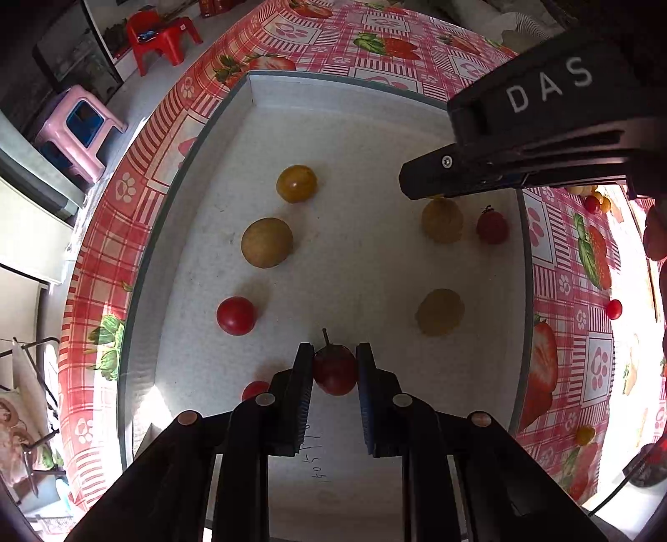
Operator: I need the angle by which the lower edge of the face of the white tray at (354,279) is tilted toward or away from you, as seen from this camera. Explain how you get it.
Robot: Normal (right, down, forward): [0.06, -0.28, -0.96]
Result: 14° toward me
